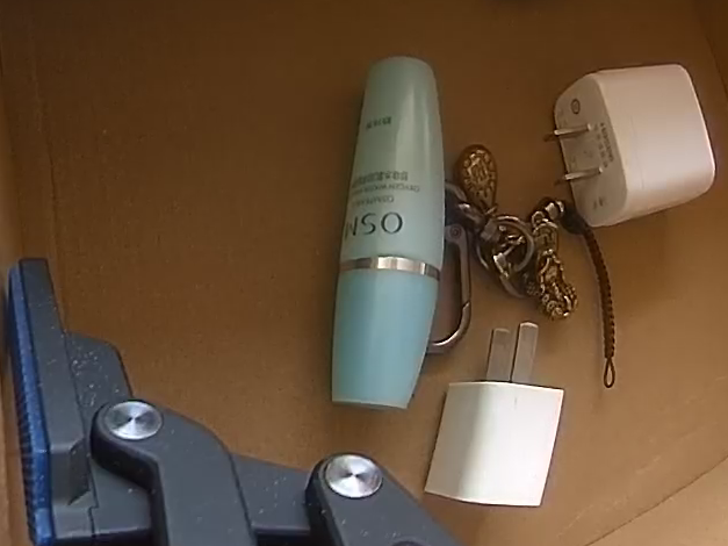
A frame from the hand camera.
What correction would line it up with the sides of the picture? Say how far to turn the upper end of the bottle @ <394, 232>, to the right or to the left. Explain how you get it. Ends: upper <403, 57>; lower <368, 406>
Result: turn it 6° left
